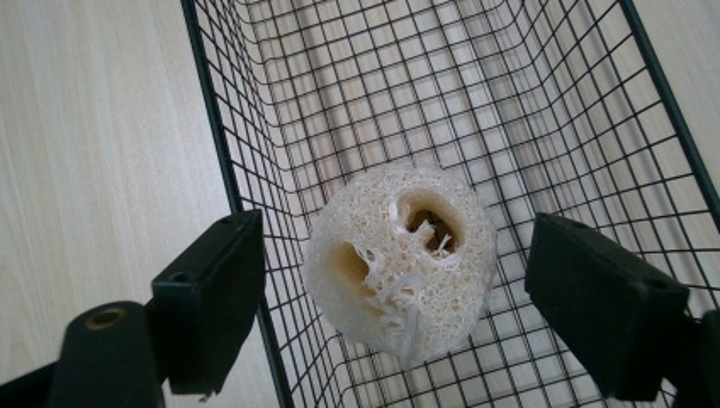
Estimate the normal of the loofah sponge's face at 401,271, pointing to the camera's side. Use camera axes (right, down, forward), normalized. [-0.19, -0.29, -0.94]
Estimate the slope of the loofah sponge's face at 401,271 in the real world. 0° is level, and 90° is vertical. 12°.
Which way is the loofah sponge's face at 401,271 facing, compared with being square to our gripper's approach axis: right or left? Left.
